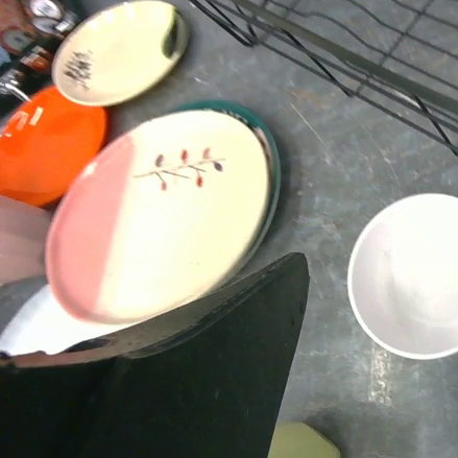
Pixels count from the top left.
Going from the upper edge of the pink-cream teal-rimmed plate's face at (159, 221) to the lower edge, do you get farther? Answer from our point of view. No.
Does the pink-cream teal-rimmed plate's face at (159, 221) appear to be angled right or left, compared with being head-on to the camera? Left.
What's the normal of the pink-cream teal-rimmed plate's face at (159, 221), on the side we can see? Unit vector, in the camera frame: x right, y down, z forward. x=-0.53, y=-0.39, z=-0.75
